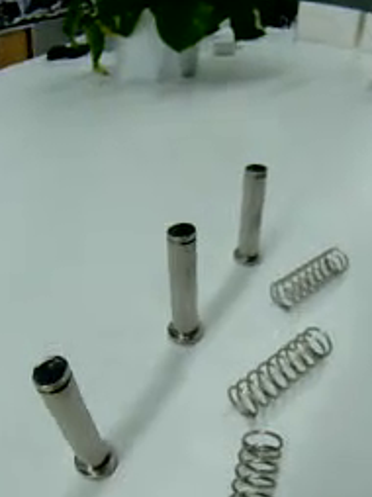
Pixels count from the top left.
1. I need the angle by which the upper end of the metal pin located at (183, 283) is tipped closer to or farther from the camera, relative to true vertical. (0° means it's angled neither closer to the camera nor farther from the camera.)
1 degree closer
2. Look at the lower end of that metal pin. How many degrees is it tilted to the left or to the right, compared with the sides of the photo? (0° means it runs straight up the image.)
3 degrees right
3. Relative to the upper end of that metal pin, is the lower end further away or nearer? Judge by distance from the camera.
Further away
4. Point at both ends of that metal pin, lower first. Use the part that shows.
(187, 343) and (180, 223)
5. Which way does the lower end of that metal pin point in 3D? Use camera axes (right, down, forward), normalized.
[0.03, 0.80, 0.59]
